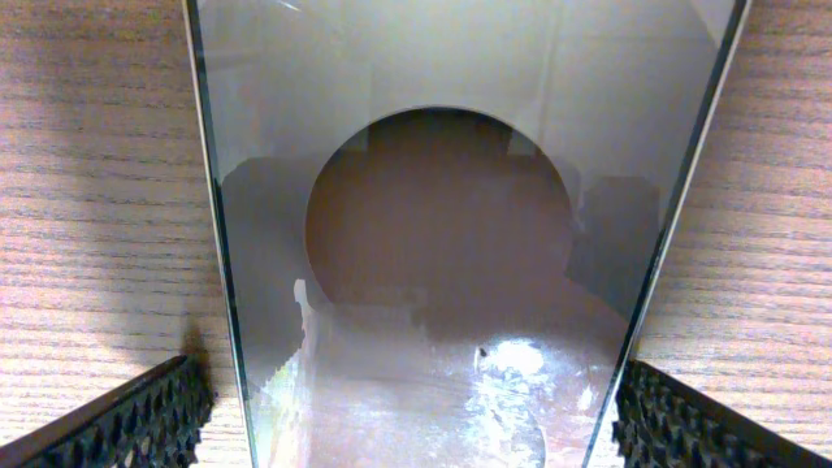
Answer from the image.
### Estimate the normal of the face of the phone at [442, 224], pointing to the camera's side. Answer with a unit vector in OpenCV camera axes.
x=0.00, y=0.41, z=-0.91

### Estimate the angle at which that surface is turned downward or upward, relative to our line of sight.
down by 23°

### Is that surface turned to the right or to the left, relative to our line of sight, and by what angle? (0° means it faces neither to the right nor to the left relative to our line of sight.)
right by 4°

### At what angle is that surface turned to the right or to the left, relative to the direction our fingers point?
right by 1°

